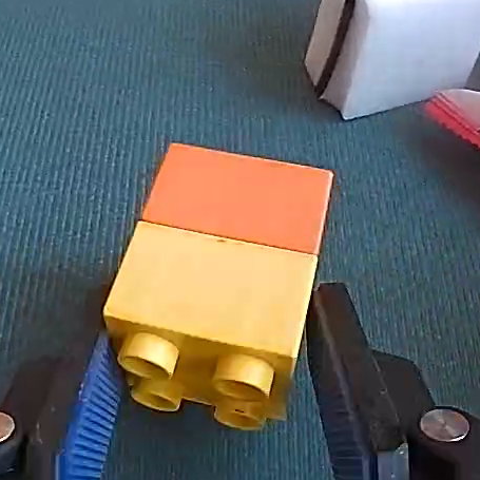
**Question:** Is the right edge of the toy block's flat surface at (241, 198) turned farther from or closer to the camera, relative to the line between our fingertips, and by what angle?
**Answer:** 0 deg

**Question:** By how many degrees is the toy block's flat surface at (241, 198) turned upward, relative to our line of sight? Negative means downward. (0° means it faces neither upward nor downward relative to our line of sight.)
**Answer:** 35

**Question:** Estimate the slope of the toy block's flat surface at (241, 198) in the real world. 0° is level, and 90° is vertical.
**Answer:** 4 deg

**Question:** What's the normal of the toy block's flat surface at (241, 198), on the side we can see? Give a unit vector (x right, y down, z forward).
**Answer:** [0.04, -0.51, -0.86]

